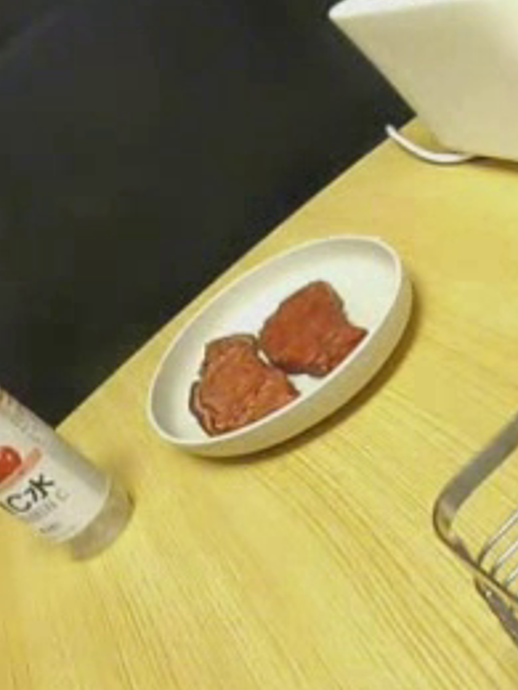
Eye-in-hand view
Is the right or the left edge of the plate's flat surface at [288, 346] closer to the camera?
Right

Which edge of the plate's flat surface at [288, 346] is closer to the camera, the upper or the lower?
Lower

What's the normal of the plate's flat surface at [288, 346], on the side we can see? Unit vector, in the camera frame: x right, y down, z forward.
[-0.61, -0.62, -0.50]

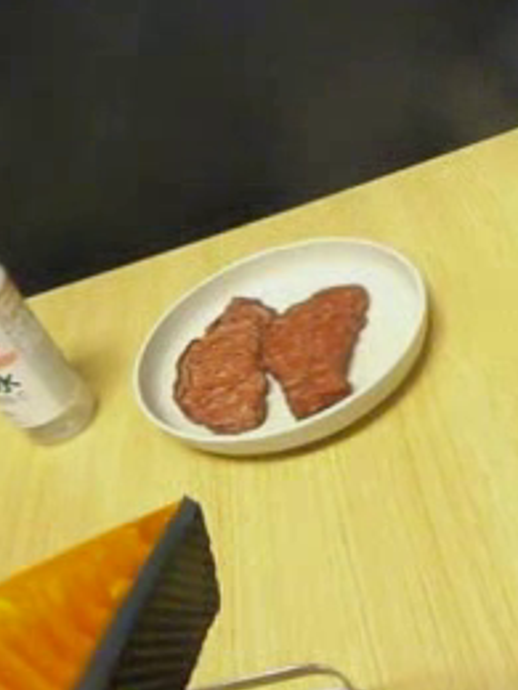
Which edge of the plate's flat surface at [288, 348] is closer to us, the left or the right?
Right

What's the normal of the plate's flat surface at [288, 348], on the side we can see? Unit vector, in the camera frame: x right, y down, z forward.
[-0.44, -0.66, -0.61]

